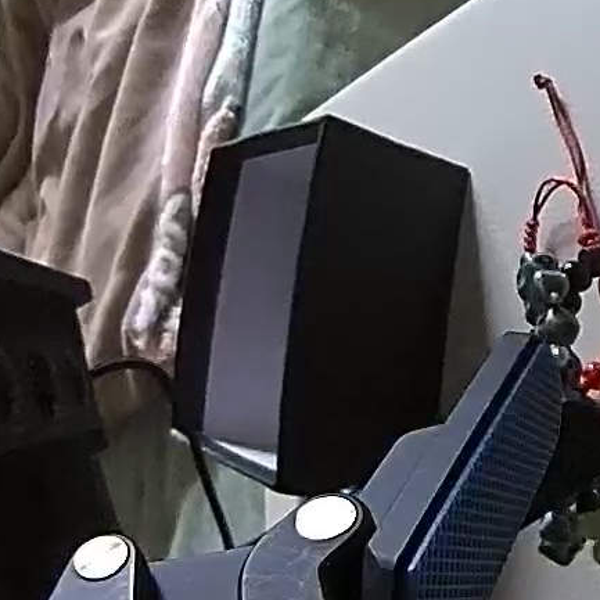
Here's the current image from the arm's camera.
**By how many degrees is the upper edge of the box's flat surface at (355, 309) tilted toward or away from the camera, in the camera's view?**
Toward the camera by 2 deg.

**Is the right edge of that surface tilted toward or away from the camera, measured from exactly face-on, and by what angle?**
Away from the camera by 31 deg.

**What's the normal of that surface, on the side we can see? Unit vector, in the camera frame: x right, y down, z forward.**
[0.46, 0.03, -0.89]

